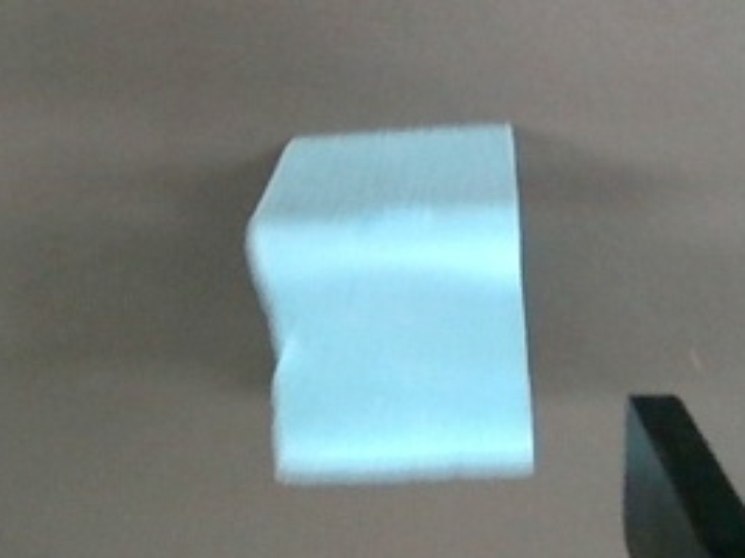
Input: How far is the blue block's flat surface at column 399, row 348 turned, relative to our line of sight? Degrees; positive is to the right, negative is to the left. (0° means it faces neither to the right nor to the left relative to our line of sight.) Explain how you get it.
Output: Normal (right, down, forward): x=-0.05, y=0.37, z=-0.93
Result: -2
